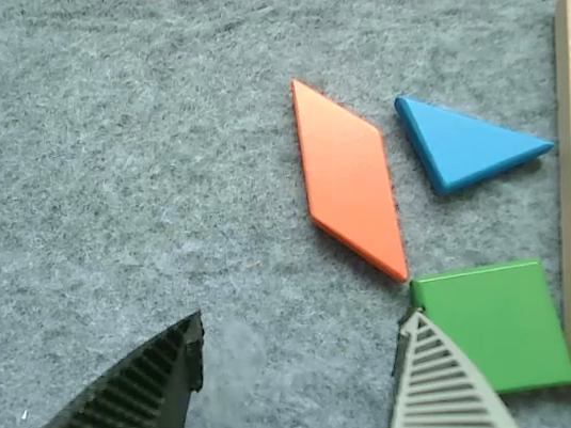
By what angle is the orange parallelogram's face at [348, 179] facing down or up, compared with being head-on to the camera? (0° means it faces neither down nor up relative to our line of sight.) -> 21 degrees up
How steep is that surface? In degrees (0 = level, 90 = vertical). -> 1 degree
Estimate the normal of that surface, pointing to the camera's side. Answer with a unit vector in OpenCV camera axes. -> (-0.06, -0.29, -0.96)
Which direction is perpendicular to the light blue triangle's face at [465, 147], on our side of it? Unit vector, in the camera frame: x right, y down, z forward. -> (-0.07, -0.27, -0.96)
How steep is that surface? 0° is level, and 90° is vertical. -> 1 degree
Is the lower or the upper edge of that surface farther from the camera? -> upper
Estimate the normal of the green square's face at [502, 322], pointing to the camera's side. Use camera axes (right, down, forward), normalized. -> (-0.07, -0.29, -0.96)
